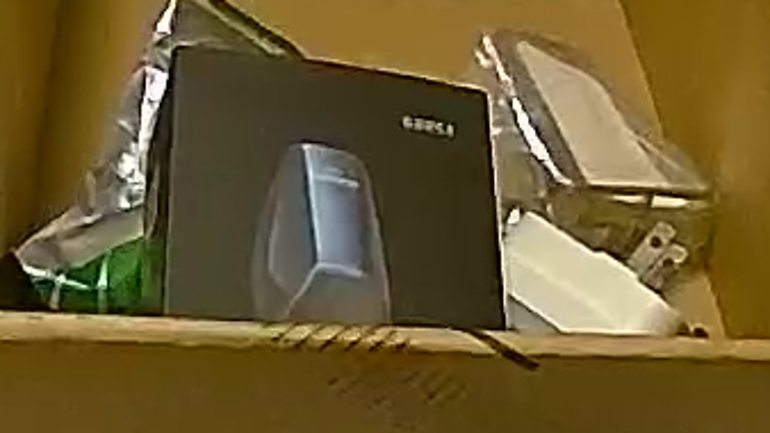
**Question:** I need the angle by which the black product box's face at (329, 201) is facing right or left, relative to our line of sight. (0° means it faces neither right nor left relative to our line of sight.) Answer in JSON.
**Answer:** {"direction": "right", "degrees": 17}

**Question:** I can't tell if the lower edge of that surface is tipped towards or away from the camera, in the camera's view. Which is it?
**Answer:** Towards

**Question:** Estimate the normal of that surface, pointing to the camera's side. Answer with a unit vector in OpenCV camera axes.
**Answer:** x=0.26, y=-0.56, z=-0.79

